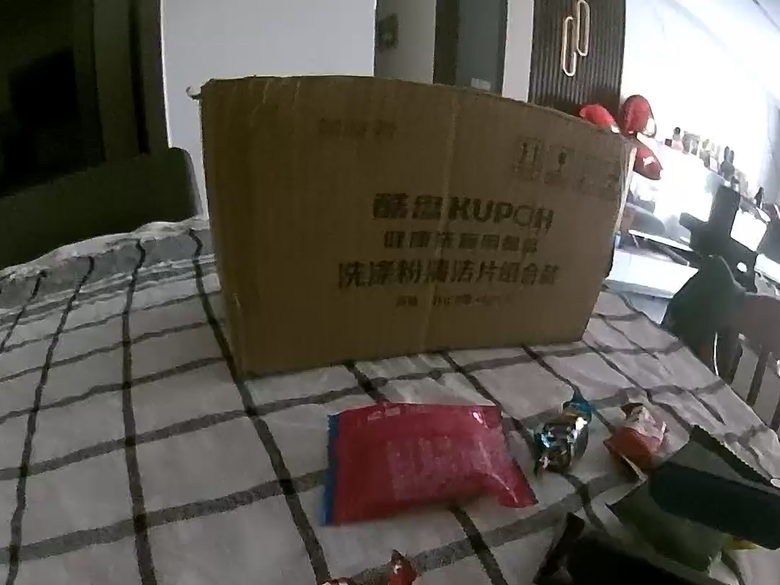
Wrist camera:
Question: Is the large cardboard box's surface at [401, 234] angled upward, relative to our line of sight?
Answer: No.

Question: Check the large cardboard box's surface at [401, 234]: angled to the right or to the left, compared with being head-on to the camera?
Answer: Right.

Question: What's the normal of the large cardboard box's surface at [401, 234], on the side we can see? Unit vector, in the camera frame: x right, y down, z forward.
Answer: x=0.36, y=0.43, z=-0.83

